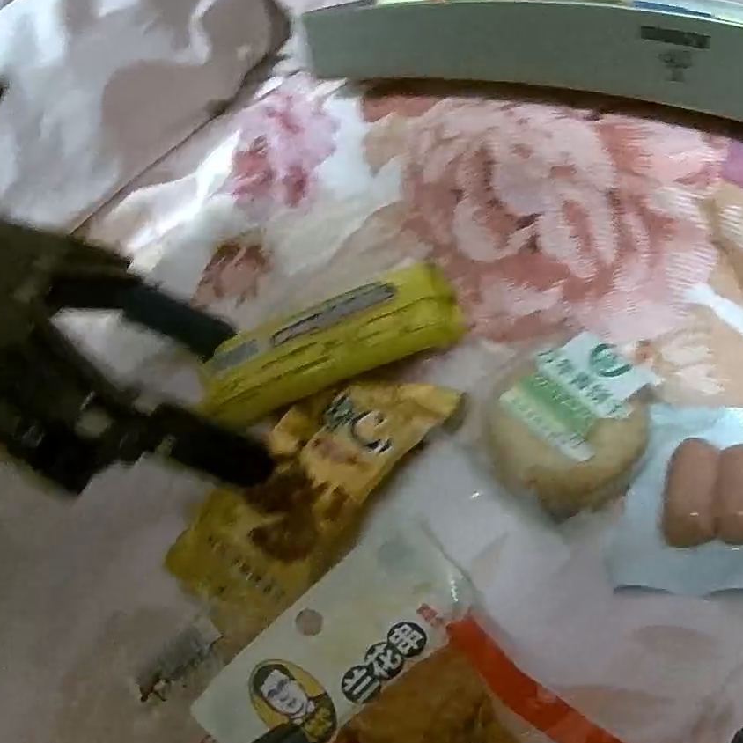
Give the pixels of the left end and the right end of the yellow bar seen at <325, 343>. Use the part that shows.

<198, 402> and <455, 293>

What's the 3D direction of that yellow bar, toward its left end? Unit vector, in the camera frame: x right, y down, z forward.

(-0.93, 0.37, 0.05)

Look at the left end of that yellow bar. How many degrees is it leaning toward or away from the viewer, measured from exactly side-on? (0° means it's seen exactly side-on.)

Away by 6 deg.

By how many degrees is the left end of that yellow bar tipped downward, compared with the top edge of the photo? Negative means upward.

23

